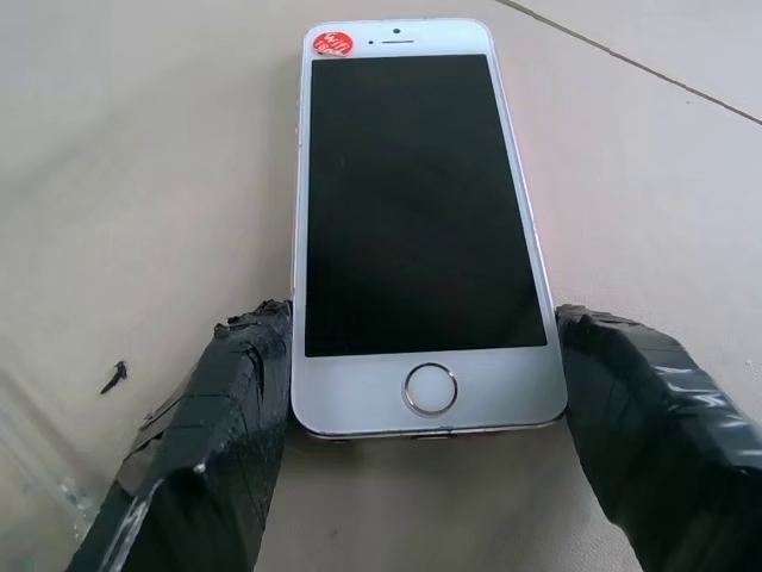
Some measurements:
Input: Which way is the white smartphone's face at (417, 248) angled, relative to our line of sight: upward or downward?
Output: up
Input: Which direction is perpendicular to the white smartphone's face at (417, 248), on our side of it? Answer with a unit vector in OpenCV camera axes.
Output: [0.00, -0.44, -0.90]
